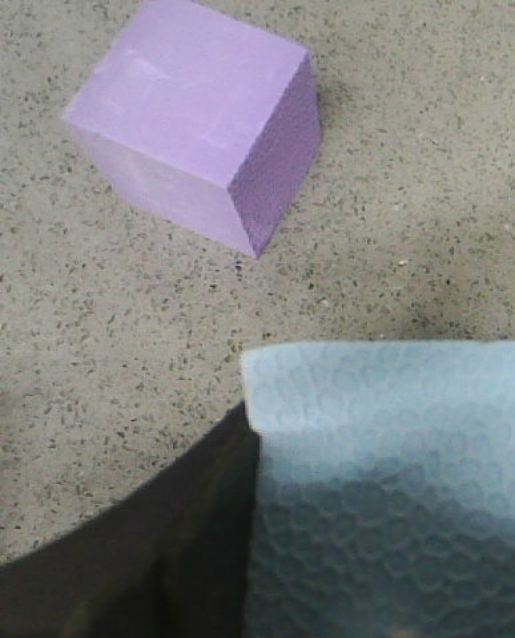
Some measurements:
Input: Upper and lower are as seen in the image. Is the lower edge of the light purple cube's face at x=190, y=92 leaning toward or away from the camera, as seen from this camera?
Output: toward
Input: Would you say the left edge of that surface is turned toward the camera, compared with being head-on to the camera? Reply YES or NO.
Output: NO
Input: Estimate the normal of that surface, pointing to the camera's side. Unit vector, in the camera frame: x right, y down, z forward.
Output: x=-0.14, y=-0.27, z=-0.95
